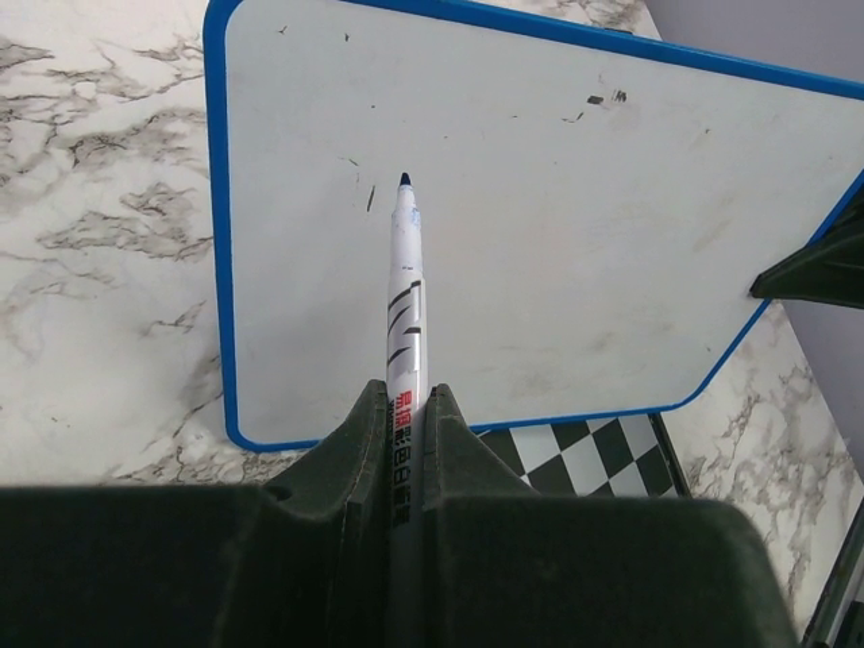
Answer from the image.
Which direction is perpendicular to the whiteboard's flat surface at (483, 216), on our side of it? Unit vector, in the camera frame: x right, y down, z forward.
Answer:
x=0.27, y=0.61, z=-0.75
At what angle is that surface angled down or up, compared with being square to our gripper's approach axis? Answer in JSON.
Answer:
{"direction": "up", "degrees": 10}
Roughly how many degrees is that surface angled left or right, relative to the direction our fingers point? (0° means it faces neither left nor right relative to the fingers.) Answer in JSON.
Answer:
{"direction": "right", "degrees": 16}
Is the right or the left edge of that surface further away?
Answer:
right
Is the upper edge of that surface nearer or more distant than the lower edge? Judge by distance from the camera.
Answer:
nearer
